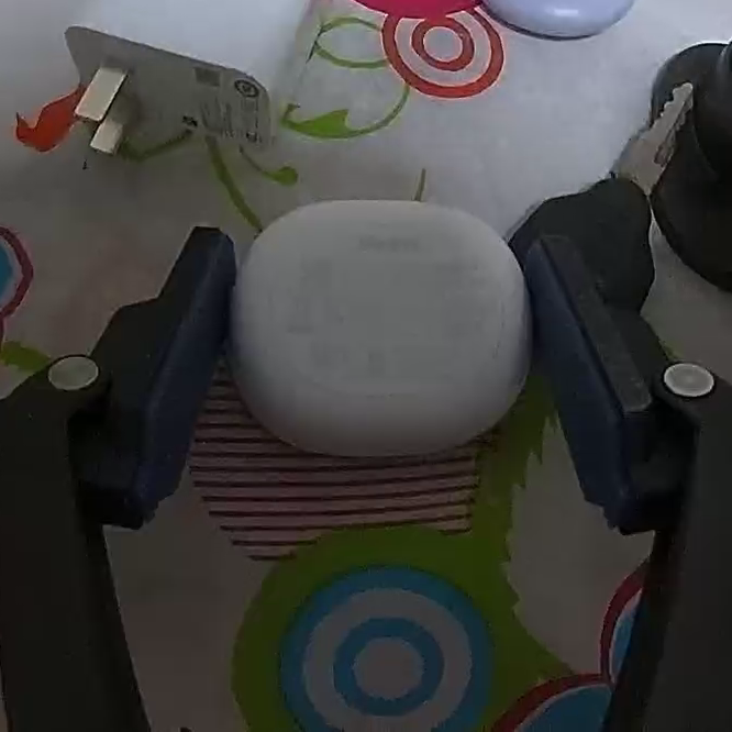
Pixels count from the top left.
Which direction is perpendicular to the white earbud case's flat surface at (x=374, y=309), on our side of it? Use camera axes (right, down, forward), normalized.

x=0.01, y=-0.20, z=-0.98

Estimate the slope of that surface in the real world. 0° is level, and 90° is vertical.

5 degrees

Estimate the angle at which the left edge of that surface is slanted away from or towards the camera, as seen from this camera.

towards by 1 degree

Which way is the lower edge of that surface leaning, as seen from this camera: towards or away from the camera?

towards

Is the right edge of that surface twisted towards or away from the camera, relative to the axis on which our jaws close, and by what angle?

0 degrees

